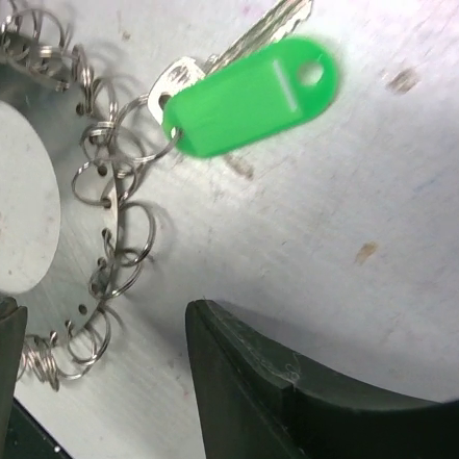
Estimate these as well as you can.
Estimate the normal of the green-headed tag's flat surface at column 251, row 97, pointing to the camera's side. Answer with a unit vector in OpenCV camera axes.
[-0.27, 0.38, -0.88]

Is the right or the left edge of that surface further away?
The left edge

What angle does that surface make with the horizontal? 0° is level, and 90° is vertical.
12°

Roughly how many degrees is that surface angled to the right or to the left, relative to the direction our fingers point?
31° to the left

